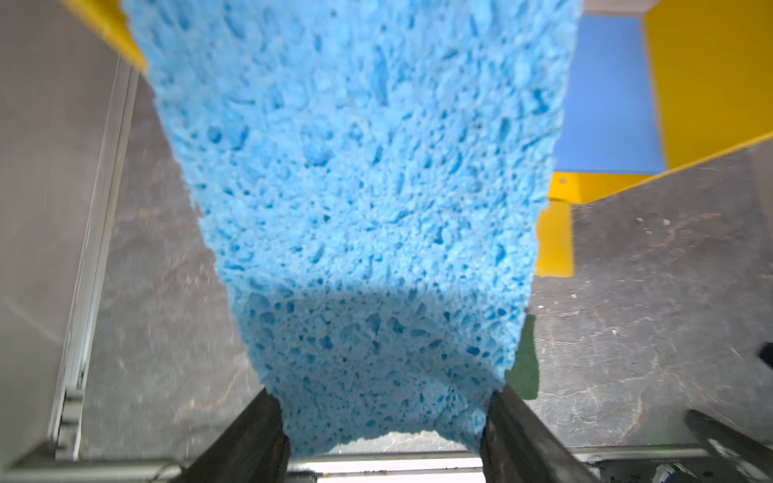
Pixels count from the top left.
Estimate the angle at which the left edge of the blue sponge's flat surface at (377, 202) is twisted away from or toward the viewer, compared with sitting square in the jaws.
0°

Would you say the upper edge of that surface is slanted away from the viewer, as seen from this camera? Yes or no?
no

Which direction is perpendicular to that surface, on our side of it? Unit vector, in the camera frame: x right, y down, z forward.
x=0.01, y=0.44, z=-0.90

